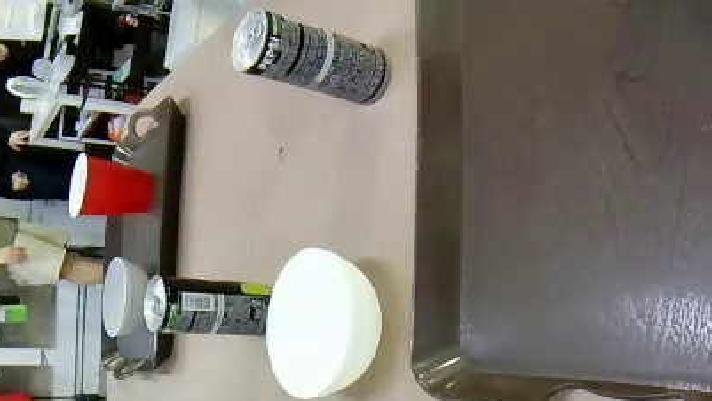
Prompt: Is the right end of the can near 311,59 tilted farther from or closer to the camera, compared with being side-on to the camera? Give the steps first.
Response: Ends: right 387,84; left 233,38
Axis, left to right (right, down, forward): (0.80, 0.17, 0.57)
Result: Farther

